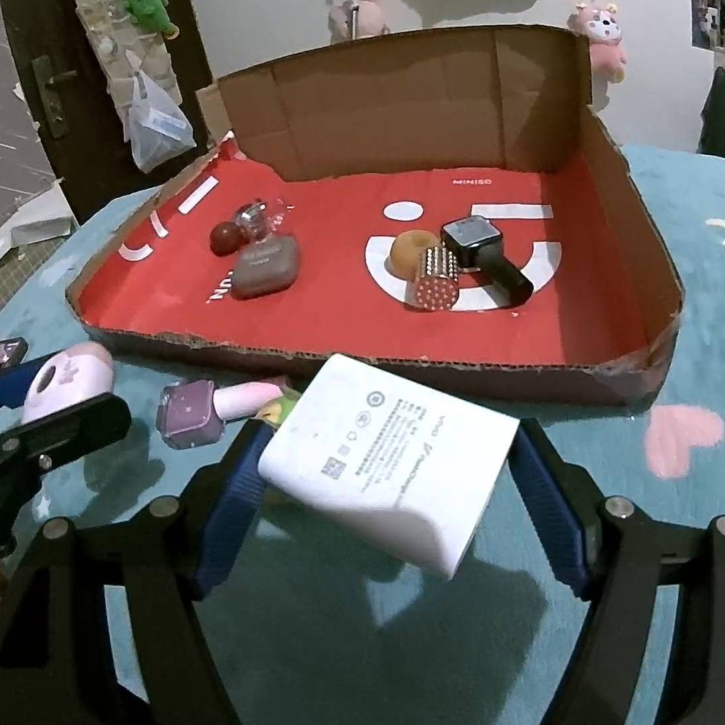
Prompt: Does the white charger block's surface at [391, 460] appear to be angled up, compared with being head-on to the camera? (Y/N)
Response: Y

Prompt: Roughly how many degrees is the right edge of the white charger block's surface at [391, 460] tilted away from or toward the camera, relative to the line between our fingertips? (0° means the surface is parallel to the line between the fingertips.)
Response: 7 degrees toward the camera

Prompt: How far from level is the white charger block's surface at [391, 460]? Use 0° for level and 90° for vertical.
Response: 6 degrees

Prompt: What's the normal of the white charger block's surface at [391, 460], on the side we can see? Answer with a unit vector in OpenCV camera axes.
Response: [-0.18, -0.56, -0.81]

